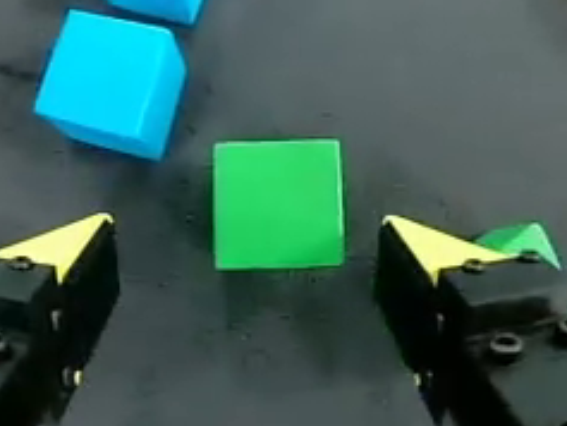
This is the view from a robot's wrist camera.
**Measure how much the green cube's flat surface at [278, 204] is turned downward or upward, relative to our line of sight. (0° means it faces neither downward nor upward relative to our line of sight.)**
7° up.

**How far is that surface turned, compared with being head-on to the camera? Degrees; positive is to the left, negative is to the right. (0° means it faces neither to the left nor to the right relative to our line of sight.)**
0

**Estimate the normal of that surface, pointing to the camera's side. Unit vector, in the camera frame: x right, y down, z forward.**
(0.02, -0.11, -0.99)

